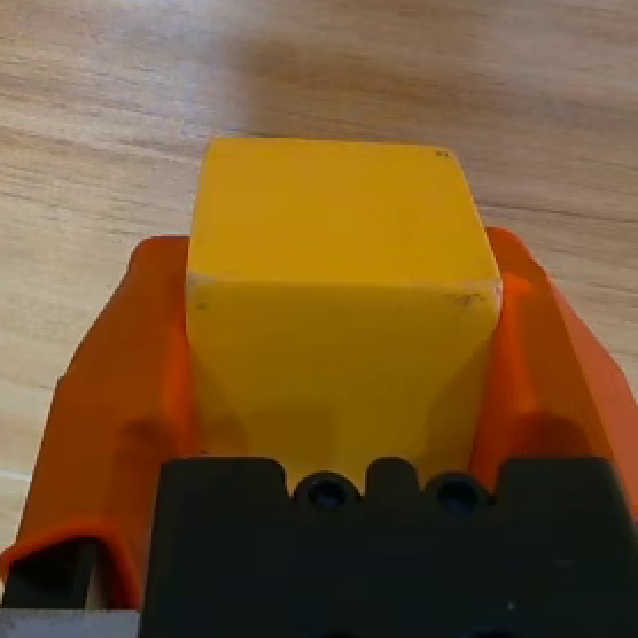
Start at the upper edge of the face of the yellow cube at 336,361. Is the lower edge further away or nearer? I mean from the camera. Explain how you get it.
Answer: Normal (right, down, forward): [0.03, 0.58, -0.81]
Result: Further away.
